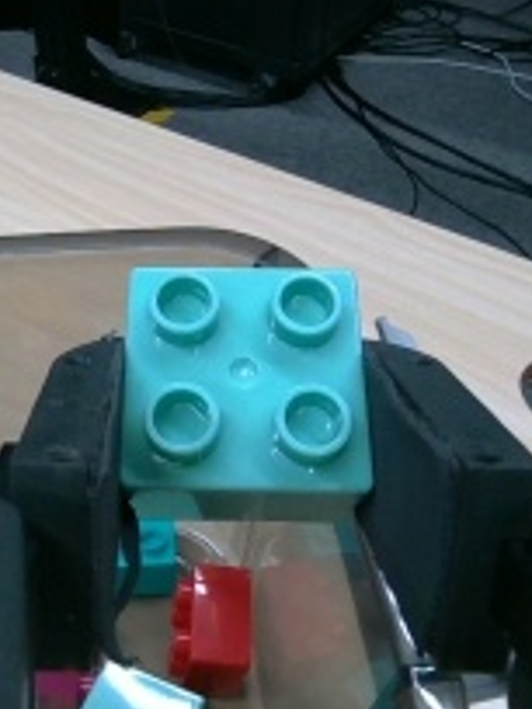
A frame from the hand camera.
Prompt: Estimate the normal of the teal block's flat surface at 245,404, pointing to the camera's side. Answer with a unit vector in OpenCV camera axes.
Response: [0.06, -0.43, -0.90]

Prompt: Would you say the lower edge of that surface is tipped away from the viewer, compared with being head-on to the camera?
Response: no

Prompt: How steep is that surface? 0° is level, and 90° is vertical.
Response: 19°

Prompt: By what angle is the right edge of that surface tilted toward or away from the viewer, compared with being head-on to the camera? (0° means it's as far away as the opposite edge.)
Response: 2° away

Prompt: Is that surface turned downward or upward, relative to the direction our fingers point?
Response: up

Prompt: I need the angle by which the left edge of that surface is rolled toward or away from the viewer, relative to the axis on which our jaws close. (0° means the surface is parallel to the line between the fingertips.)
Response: 3° away

